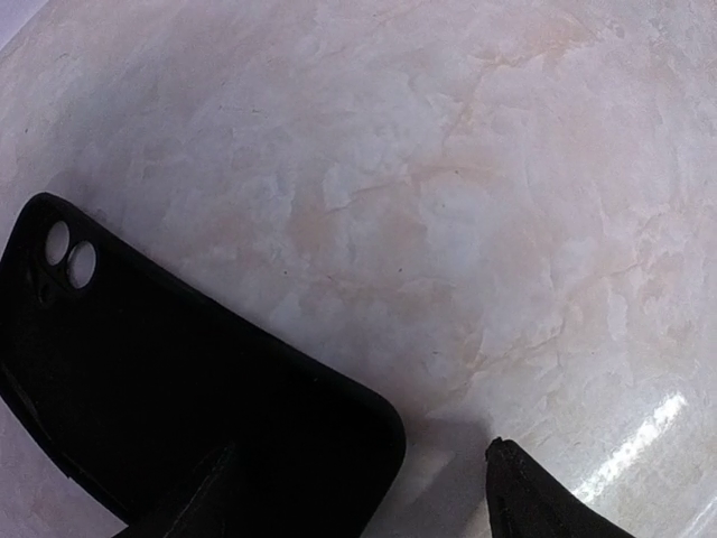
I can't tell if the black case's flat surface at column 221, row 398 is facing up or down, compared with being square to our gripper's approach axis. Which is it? up
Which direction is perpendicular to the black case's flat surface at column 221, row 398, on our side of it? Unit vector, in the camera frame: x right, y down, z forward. x=-0.02, y=-0.12, z=-0.99
